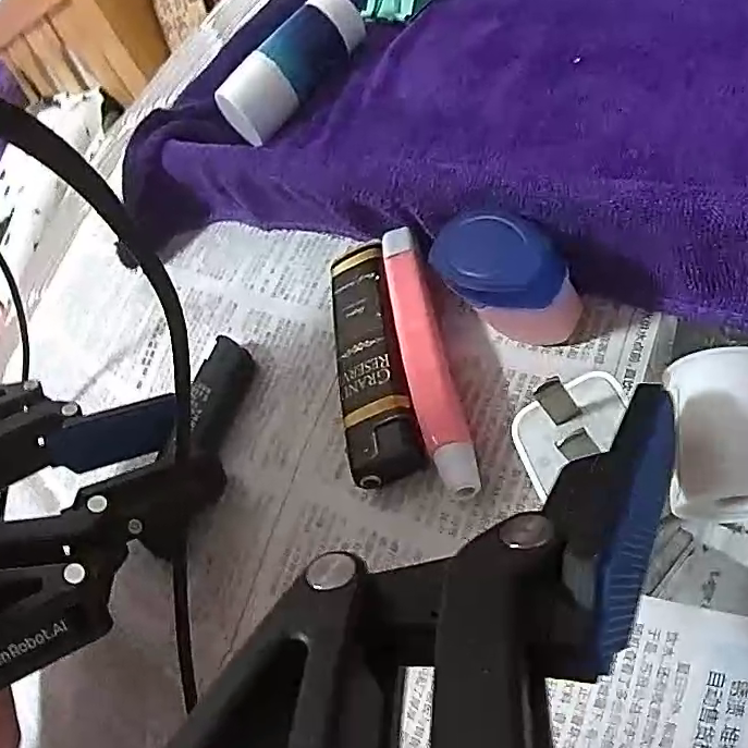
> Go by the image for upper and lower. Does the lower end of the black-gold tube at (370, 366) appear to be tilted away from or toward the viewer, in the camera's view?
toward
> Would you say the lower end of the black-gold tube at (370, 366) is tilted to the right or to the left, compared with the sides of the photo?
right
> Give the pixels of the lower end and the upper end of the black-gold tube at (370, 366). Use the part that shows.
(396, 486) and (353, 244)
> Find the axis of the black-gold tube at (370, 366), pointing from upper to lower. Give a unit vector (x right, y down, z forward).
[0.14, 0.81, -0.57]
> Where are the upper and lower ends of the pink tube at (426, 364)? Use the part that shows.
(396, 229) and (467, 496)
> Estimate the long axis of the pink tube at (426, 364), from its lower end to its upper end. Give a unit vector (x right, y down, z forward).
[-0.16, -0.82, 0.56]
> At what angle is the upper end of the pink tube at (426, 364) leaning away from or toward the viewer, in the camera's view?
away by 35 degrees
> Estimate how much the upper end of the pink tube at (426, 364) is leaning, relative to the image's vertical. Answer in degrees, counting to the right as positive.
-15
